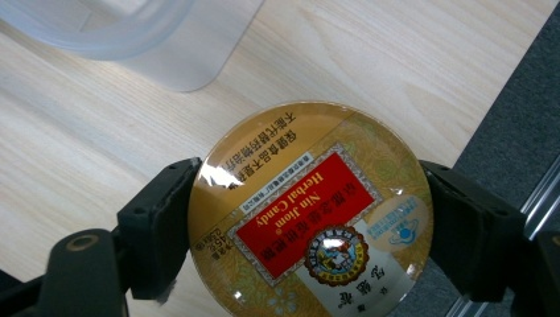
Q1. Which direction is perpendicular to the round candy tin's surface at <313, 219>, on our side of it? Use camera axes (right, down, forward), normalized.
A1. (0.00, 0.05, -1.00)

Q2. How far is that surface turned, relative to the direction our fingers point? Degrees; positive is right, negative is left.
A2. 0

